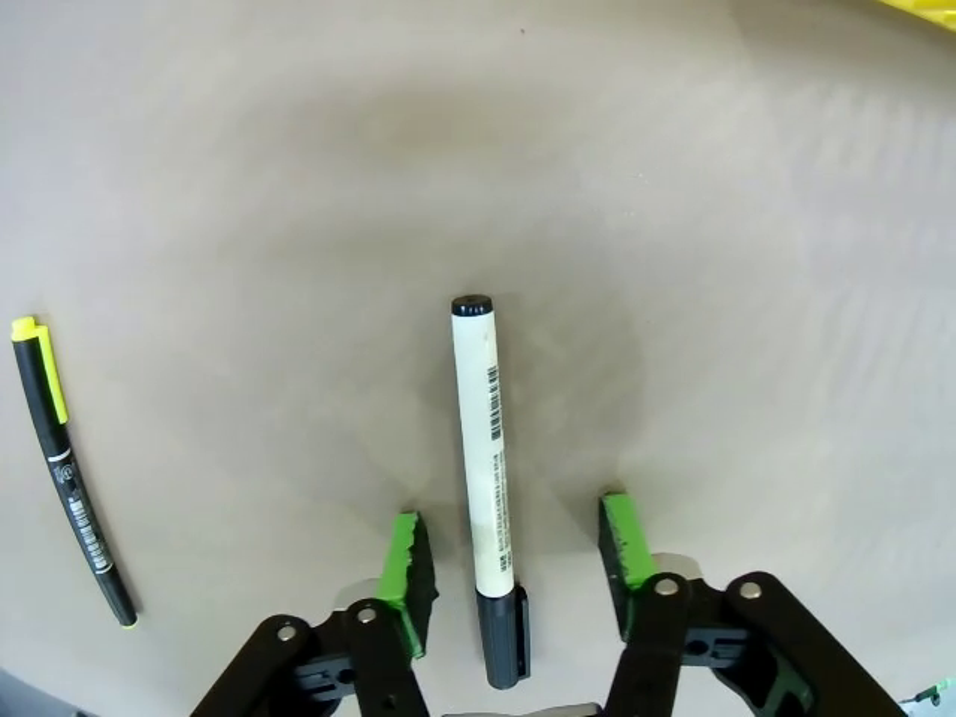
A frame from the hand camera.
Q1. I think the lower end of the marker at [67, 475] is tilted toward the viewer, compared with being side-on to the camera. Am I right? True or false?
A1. false

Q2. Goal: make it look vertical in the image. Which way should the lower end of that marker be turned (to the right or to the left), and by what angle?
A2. turn it left by 19°

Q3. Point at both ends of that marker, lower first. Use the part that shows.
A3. [130, 626] and [26, 317]

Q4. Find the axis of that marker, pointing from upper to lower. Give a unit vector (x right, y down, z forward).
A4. x=-0.05, y=0.93, z=0.37

